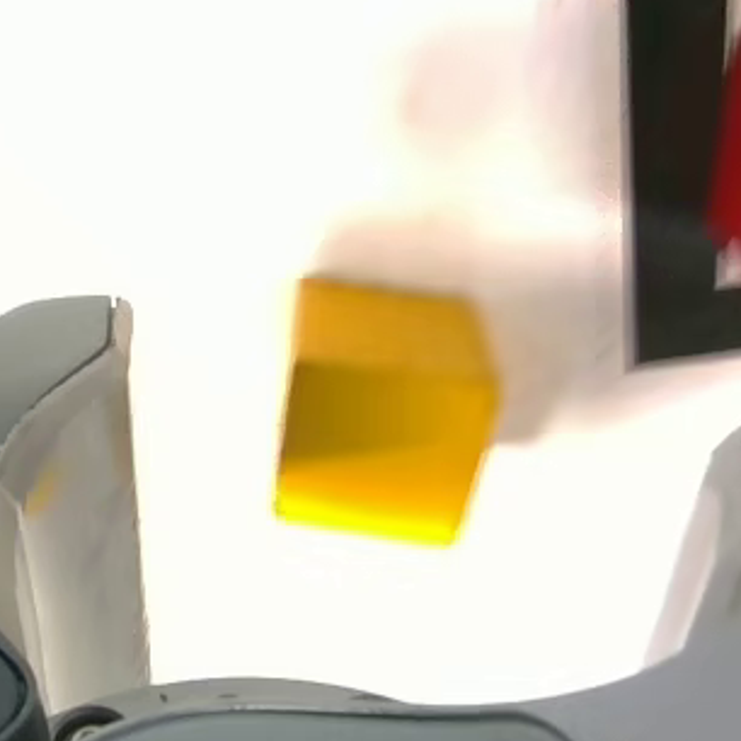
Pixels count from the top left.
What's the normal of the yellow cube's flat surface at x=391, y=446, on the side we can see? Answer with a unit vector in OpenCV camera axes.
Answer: [0.04, 0.41, -0.91]
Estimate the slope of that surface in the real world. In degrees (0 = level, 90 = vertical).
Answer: 5°.
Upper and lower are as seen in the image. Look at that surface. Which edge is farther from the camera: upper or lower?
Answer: The lower edge.
